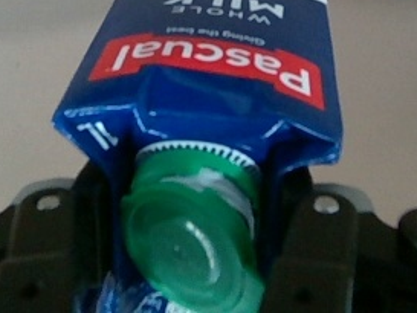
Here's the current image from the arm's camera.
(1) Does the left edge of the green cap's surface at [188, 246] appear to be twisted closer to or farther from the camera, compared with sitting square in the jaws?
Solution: Farther from the camera.
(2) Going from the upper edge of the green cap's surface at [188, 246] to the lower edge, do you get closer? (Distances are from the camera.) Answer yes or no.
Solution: No.
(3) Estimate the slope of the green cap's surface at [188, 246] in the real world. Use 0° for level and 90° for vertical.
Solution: 11°.
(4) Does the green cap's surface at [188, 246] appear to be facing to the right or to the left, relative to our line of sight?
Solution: To the left.
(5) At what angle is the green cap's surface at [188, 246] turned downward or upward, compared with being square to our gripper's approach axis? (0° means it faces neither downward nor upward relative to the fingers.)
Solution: 11° downward.
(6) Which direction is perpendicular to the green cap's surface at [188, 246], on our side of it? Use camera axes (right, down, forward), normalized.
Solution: (-0.27, 0.57, -0.78)
